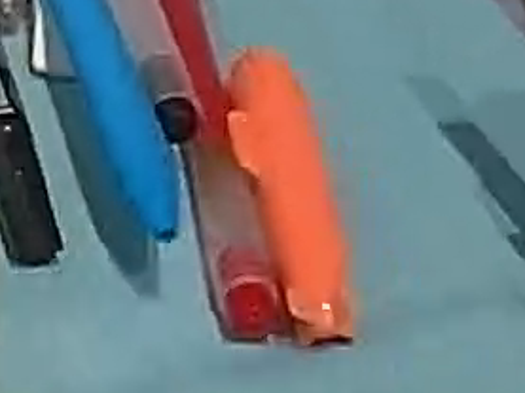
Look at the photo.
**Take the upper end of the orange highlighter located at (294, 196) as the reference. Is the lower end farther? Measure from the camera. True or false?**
false

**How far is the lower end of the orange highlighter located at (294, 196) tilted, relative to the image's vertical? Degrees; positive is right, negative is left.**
15

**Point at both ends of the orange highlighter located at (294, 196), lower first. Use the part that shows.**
(332, 344) and (251, 49)

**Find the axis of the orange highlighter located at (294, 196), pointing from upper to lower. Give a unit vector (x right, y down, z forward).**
(0.17, 0.72, -0.67)

